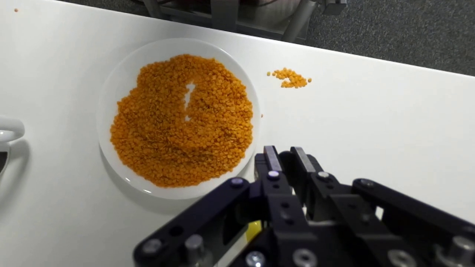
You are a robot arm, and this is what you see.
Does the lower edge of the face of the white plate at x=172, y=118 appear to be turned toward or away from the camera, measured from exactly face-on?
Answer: toward
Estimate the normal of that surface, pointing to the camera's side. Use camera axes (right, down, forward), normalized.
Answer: [-0.07, -0.17, -0.98]
